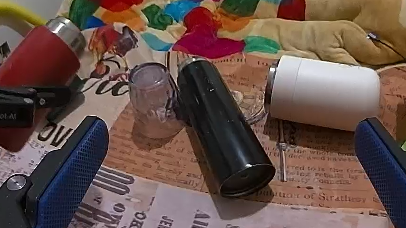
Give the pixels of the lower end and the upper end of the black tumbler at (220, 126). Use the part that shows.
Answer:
(255, 191) and (187, 59)
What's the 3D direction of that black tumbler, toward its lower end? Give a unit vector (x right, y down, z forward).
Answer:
[0.31, 0.68, -0.67]
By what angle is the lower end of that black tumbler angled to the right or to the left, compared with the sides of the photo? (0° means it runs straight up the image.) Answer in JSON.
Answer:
{"direction": "right", "degrees": 27}
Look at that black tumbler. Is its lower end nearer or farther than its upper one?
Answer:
Nearer.
